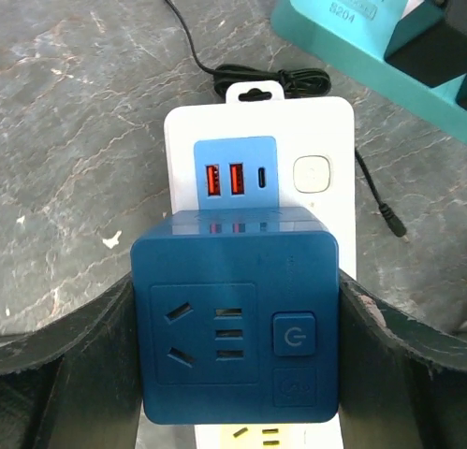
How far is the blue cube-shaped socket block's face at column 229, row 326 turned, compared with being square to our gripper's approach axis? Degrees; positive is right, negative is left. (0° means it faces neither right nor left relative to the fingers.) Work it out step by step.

Normal (right, down, forward): [-0.05, 0.13, -0.99]
Fingers: [0.01, -0.77, 0.64]
Result: -2

